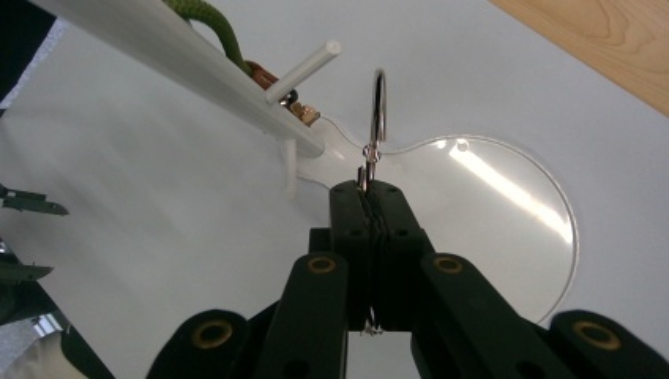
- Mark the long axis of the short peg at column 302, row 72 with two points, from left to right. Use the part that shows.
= column 266, row 100 and column 339, row 43
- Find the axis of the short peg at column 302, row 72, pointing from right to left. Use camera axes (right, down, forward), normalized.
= x=-0.68, y=0.24, z=0.70
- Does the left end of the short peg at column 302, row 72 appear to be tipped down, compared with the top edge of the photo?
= Yep.
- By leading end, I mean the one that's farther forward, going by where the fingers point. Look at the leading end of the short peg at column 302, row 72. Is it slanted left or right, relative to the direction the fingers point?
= Left.
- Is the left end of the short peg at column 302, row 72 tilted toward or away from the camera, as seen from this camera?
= Away from the camera.
